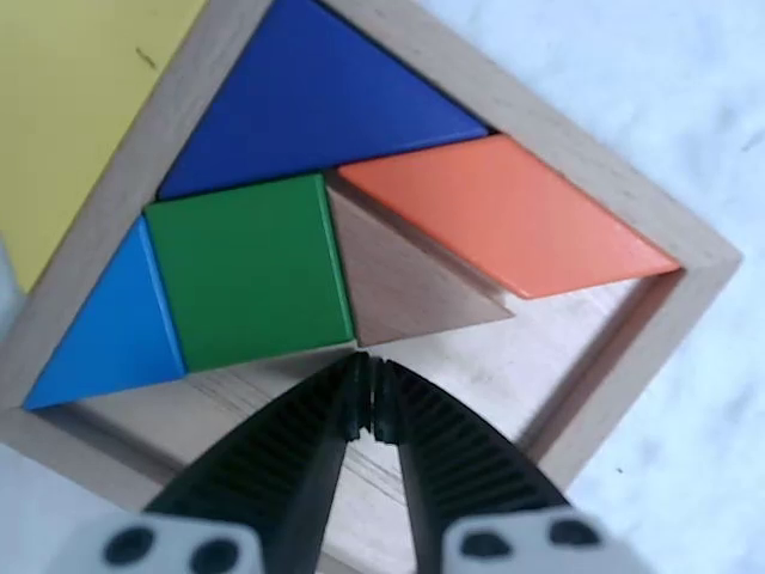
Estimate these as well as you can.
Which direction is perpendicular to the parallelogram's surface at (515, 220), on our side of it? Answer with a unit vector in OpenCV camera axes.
[0.07, 0.16, -0.98]
